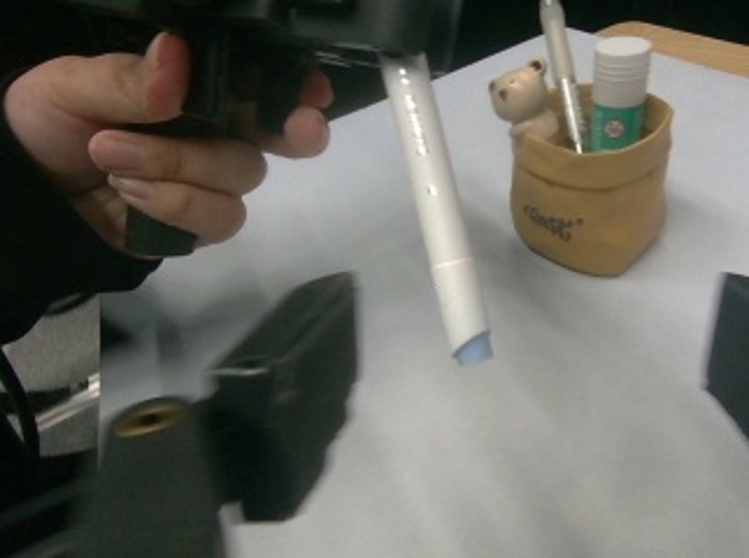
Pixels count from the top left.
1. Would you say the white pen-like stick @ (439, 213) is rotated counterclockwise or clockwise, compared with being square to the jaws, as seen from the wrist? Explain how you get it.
Ends: upper (403, 50); lower (473, 363)
Axis, lower to upper (right, down, forward): x=-0.20, y=-0.97, z=0.12
Fingers: x=0.20, y=-0.31, z=0.93
Result: counterclockwise
